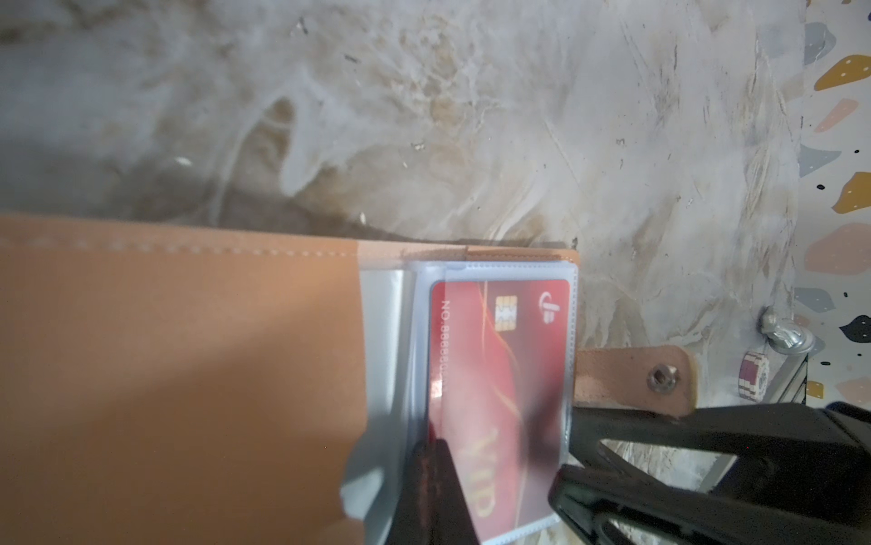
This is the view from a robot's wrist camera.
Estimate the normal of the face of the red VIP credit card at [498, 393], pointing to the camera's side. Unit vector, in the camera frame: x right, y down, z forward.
x=0.45, y=0.08, z=-0.89
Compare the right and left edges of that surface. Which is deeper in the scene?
right
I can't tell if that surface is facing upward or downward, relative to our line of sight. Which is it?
down
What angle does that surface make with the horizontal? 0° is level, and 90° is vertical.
5 degrees
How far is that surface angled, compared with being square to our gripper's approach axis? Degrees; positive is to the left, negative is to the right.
-27
